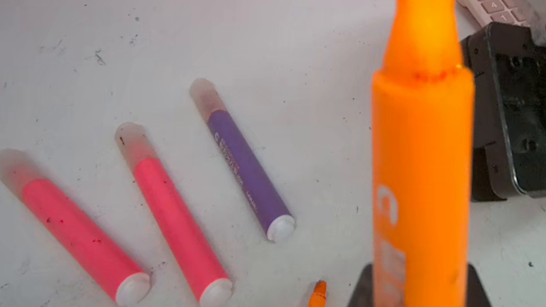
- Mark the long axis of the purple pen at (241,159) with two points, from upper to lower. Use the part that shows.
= (197,79) and (285,238)
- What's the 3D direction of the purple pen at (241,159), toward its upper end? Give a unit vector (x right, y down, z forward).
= (-0.42, -0.63, 0.66)
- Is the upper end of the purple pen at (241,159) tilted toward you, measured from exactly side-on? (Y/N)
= N
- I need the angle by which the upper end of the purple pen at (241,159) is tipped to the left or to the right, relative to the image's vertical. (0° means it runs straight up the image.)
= Left by 29°.
